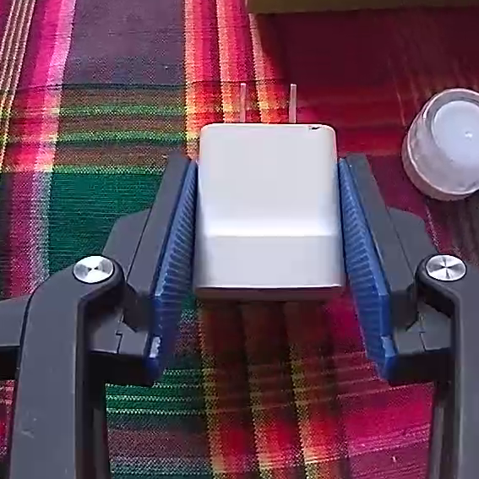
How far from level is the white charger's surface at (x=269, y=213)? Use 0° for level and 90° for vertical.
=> 2°.
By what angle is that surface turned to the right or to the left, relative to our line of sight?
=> Right by 4°.
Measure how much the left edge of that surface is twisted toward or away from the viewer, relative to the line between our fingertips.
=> Toward by 2°.
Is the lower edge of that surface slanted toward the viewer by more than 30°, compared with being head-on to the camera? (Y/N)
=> N
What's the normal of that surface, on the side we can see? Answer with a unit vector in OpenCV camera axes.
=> [0.01, -0.26, -0.97]
